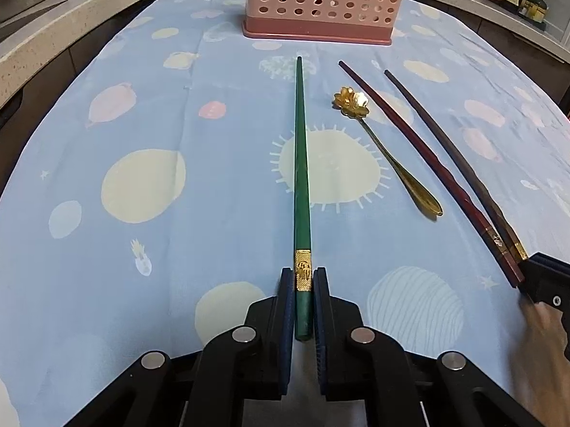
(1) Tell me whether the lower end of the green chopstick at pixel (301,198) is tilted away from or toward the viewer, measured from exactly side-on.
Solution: Toward the viewer
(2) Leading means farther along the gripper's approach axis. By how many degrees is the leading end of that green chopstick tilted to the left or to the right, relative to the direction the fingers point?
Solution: 1 deg to the left
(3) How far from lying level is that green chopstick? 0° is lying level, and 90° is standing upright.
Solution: 1 deg
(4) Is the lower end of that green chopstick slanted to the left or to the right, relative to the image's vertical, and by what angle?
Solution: 1 deg to the right
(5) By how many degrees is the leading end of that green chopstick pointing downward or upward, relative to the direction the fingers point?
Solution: 36 deg upward
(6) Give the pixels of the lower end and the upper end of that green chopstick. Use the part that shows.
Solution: (304,340) and (299,57)
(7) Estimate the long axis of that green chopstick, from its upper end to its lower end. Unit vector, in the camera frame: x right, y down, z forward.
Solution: [-0.02, 0.81, -0.59]
